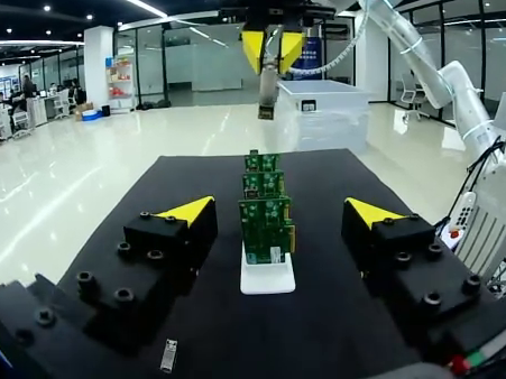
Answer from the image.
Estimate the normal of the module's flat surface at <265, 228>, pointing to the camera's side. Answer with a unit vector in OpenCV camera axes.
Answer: [0.00, 0.49, -0.87]
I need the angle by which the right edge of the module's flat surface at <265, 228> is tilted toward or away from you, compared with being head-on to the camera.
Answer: away by 4°
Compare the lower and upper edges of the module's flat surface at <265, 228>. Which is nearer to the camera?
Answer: upper
